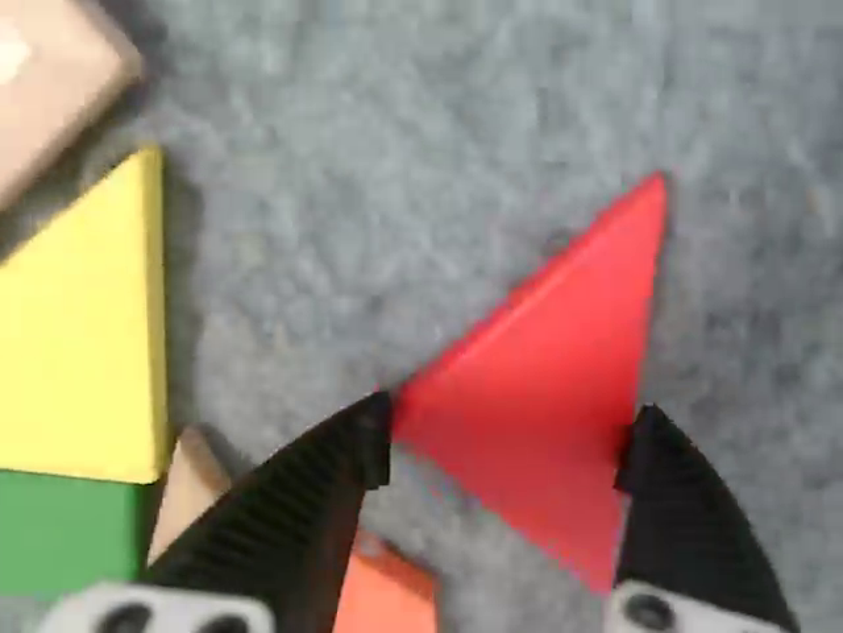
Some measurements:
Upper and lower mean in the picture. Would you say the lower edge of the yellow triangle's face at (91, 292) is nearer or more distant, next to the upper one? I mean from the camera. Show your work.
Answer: Normal (right, down, forward): x=-0.02, y=0.49, z=-0.87
Result: More distant.
